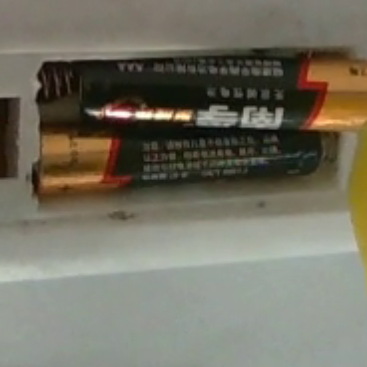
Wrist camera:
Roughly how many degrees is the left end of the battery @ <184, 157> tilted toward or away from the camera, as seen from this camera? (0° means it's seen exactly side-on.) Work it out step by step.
Ends: left <34, 160>; right <340, 153>
Axis, right to left (right, down, forward): [-0.94, 0.05, -0.34]
Result: 21 degrees toward the camera

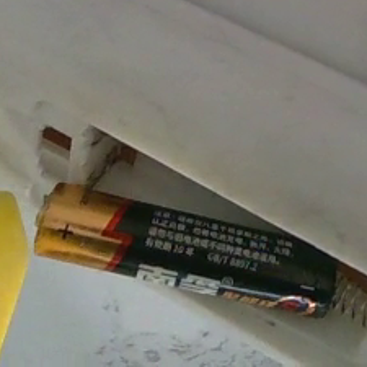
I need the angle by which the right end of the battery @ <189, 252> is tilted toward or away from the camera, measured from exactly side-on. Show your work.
Ends: right <336, 287>; left <38, 215>
Axis, left to right (right, down, forward): [0.96, 0.25, -0.09]
Result: 3 degrees toward the camera

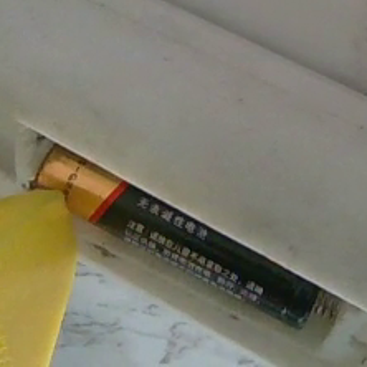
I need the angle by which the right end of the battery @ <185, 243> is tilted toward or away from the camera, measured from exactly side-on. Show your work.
Ends: right <332, 320>; left <40, 165>
Axis, left to right (right, down, forward): [0.88, 0.46, -0.14]
Result: 6 degrees toward the camera

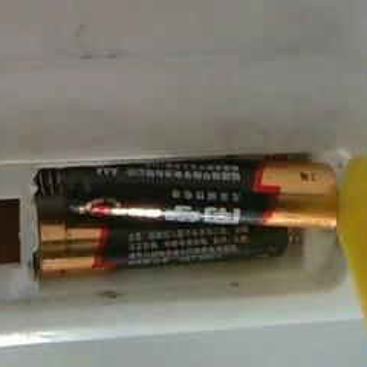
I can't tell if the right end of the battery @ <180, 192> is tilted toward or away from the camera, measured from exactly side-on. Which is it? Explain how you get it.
Ends: right <337, 191>; left <34, 192>
Axis, left to right (right, down, forward): [0.99, -0.03, 0.16]
Result: away from the camera

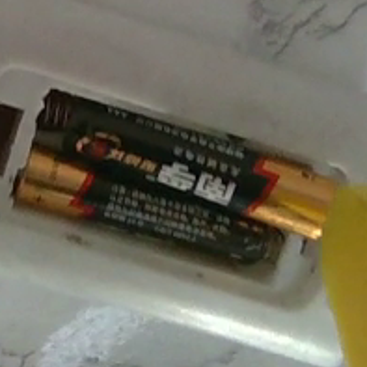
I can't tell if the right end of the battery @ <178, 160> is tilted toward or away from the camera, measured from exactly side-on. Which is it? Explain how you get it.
Ends: right <331, 207>; left <38, 116>
Axis, left to right (right, down, forward): [0.95, 0.27, 0.16]
Result: away from the camera

